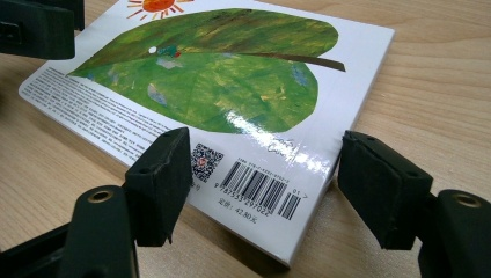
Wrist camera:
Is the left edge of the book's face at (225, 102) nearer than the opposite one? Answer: nope
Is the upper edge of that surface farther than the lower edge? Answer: yep
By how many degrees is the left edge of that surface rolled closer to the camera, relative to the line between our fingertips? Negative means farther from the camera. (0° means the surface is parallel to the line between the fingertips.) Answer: -9
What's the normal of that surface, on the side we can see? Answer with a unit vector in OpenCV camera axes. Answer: x=-0.14, y=-0.48, z=-0.86
